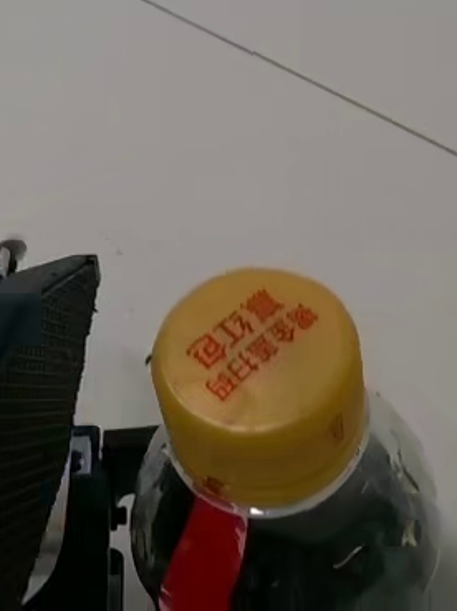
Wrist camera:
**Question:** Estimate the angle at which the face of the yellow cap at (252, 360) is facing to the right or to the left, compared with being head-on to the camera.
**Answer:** 7 degrees left

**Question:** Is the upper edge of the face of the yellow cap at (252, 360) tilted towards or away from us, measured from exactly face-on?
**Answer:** away

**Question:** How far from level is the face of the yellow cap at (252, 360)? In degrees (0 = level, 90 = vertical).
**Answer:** 3 degrees

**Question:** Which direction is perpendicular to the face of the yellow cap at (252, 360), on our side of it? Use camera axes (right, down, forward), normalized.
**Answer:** (-0.13, -0.52, -0.84)

